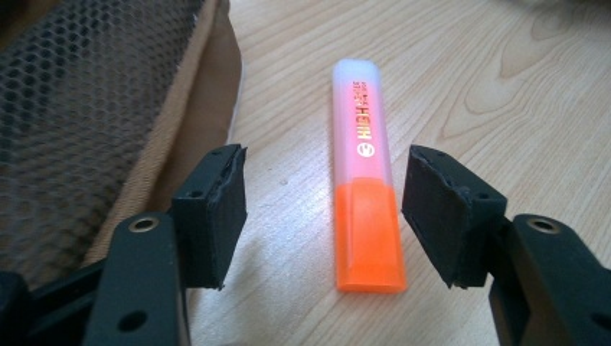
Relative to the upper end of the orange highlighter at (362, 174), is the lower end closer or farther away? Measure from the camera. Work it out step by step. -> Ends: lower (368, 292); upper (355, 58)
Axis, upper to lower (right, down, forward): x=-0.05, y=0.83, z=-0.55
Result: closer
